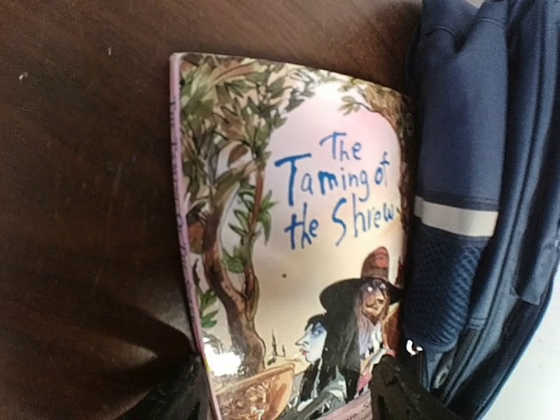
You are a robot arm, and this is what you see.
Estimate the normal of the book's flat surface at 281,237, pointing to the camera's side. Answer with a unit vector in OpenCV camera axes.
x=0.50, y=0.09, z=-0.86
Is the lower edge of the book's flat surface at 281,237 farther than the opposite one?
yes
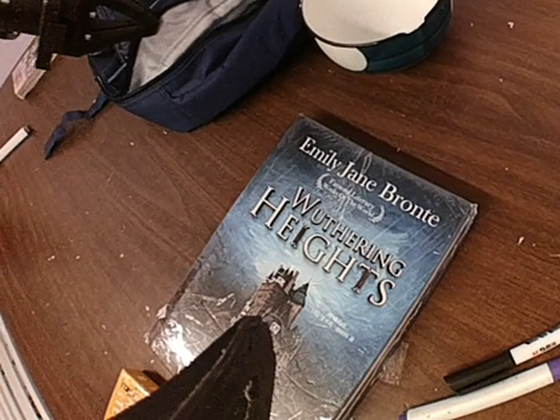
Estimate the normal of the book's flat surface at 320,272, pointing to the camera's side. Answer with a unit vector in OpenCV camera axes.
x=-0.47, y=-0.30, z=-0.83
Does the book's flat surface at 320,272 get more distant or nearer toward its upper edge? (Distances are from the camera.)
more distant
